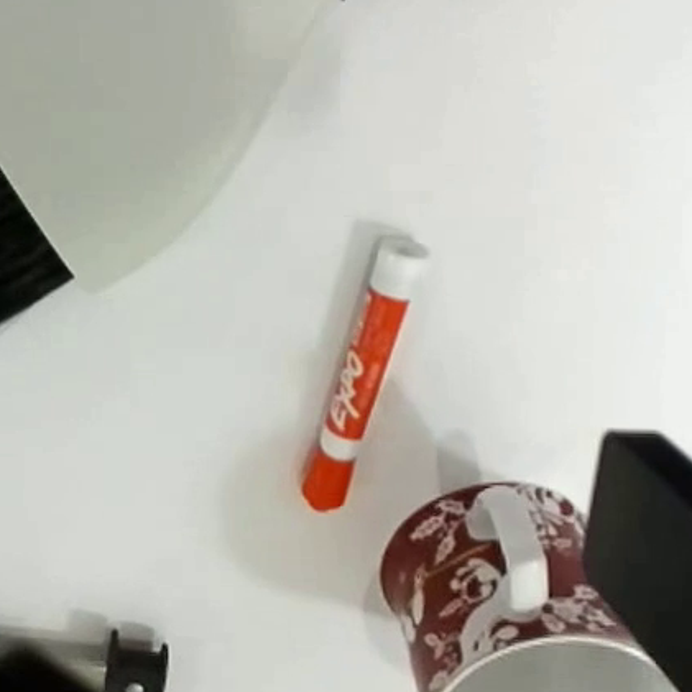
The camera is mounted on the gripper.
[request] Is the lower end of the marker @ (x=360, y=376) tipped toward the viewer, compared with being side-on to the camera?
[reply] no
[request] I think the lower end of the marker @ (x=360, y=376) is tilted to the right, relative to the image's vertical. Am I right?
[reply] no
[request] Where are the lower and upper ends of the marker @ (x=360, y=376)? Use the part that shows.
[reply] (x=314, y=509) and (x=406, y=242)
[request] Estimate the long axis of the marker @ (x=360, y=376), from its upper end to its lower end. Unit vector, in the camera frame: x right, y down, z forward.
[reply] (-0.28, 0.86, 0.43)
